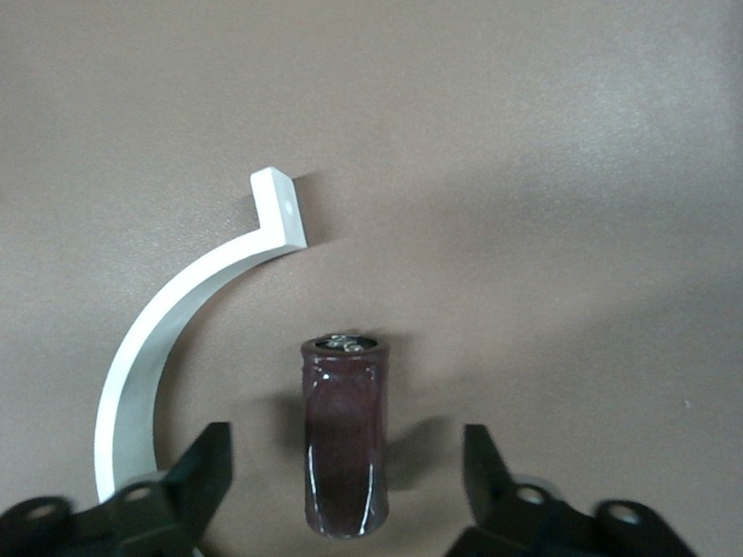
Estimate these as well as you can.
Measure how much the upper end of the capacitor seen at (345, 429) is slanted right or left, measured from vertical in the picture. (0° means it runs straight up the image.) 0 degrees
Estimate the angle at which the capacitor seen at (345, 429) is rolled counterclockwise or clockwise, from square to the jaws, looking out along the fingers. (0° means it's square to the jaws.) Clockwise by 1 degree
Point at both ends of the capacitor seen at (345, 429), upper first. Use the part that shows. (344, 333) and (345, 537)
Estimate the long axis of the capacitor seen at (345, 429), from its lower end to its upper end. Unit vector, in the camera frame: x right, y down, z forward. [0.00, -1.00, -0.05]
